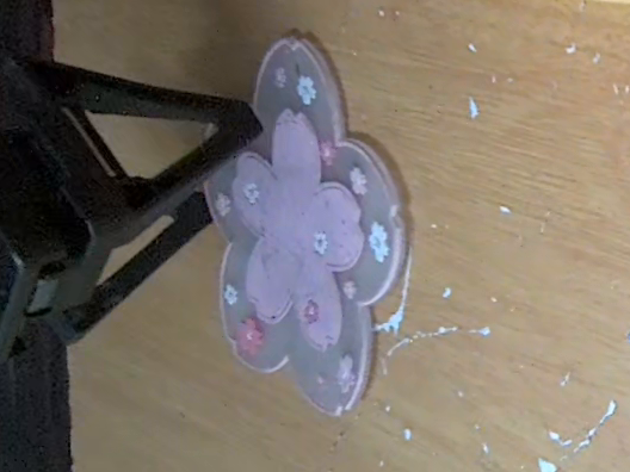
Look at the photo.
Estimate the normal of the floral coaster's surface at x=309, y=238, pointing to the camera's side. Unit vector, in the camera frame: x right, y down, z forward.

x=-0.86, y=0.08, z=-0.50

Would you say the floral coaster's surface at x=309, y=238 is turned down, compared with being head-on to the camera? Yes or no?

yes

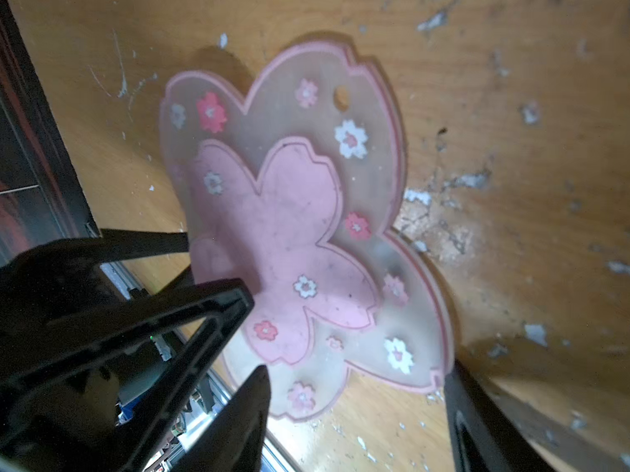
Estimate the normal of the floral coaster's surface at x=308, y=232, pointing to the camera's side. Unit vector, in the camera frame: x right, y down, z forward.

x=-0.64, y=0.36, z=-0.68

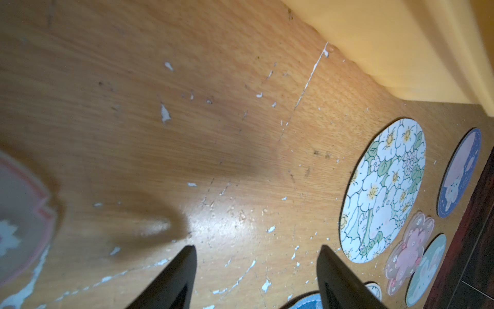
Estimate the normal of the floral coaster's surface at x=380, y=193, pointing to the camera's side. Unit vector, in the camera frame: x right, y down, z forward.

x=0.45, y=0.24, z=-0.86

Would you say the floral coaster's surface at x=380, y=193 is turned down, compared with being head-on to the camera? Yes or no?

yes

